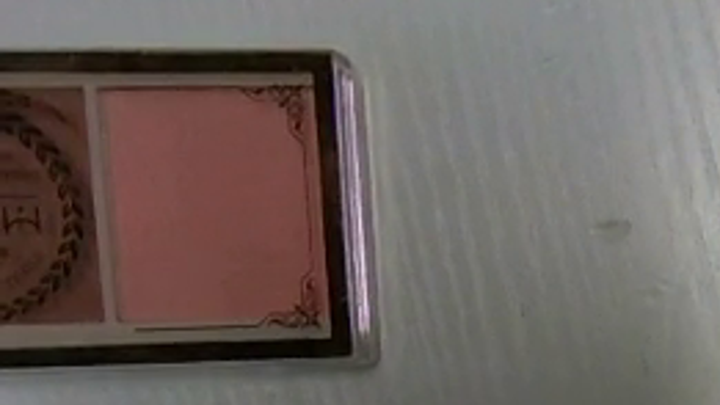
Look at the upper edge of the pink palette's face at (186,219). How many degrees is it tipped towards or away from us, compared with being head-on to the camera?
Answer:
7° away from us
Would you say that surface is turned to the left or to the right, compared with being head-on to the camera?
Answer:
to the left
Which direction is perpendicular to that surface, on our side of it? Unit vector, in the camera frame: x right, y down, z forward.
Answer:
x=-0.29, y=-0.14, z=-0.95
